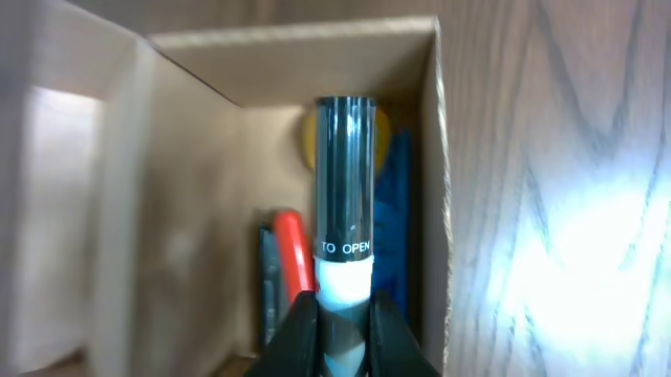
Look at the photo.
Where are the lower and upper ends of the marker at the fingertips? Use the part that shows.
(341, 376) and (345, 96)
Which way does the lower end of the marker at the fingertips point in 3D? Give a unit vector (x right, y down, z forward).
(-0.01, 1.00, 0.06)
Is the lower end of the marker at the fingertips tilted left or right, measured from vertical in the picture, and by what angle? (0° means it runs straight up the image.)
Left by 1 degree
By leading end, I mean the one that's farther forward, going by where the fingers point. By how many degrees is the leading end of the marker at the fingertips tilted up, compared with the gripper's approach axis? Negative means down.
67
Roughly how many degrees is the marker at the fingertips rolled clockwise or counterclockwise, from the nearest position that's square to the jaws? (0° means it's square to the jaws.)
0 degrees
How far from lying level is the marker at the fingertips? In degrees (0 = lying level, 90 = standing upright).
7 degrees
